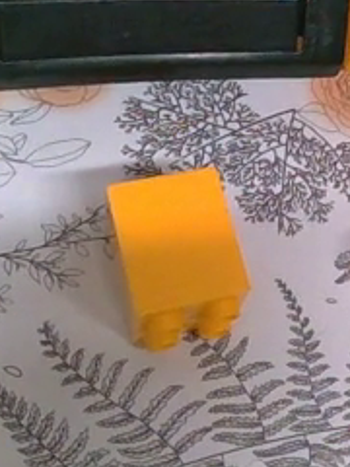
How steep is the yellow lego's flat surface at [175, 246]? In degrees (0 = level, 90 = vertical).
0 degrees
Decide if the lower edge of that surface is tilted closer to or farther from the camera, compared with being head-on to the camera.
closer
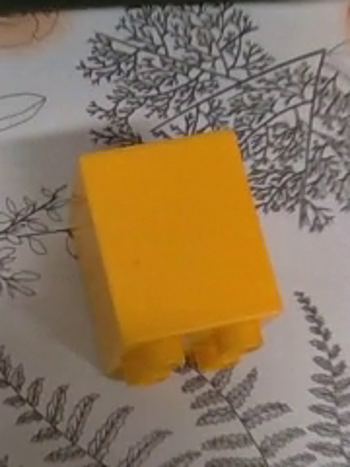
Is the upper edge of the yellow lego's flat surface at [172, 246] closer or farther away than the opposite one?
farther away
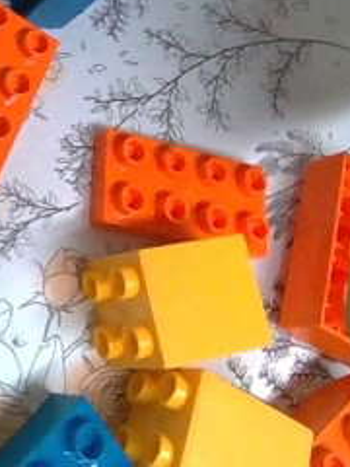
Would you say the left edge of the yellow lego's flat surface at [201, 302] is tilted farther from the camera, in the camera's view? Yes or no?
no
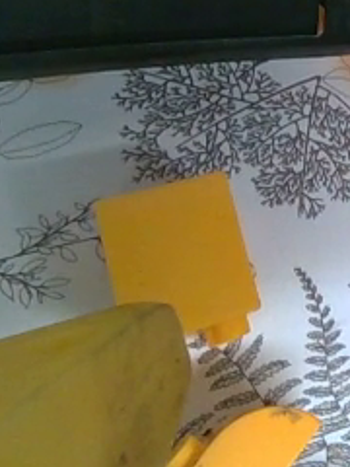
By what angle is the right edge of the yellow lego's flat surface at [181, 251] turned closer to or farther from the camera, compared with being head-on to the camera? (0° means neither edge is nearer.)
farther by 2 degrees
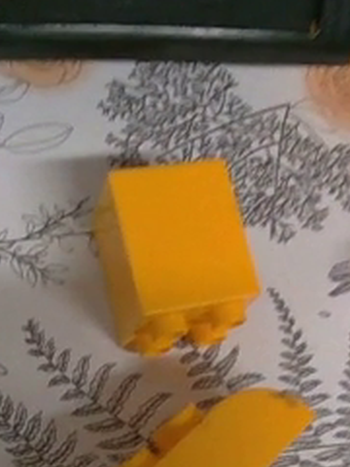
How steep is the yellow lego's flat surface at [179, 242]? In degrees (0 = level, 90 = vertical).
0 degrees
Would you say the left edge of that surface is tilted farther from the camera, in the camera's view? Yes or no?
no
